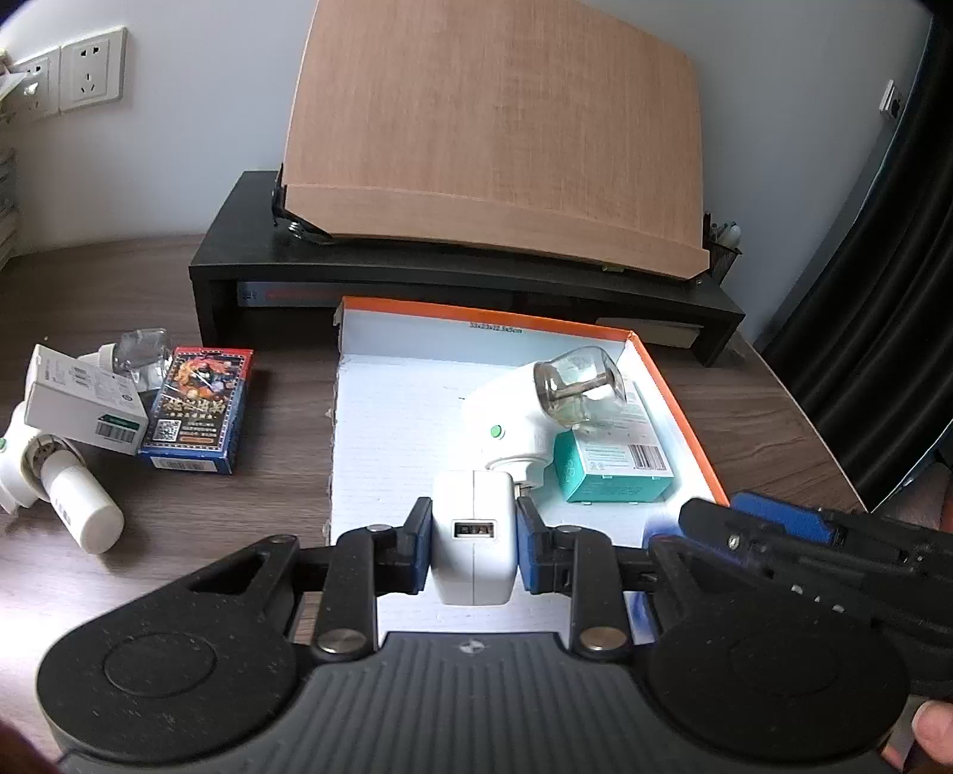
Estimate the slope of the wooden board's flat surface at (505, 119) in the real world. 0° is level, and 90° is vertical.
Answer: 56°
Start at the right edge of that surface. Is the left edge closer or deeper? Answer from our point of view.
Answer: closer
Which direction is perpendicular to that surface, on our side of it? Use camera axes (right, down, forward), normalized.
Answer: (0.34, 0.20, -0.92)
